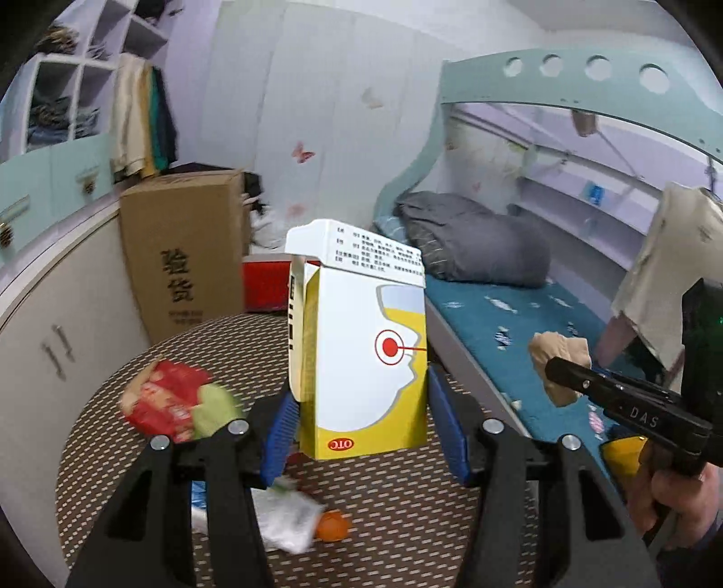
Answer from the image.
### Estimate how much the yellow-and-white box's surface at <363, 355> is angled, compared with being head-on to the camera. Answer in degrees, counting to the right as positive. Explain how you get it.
Normal (right, down, forward): x=0.46, y=-0.25, z=-0.85
Result: 28

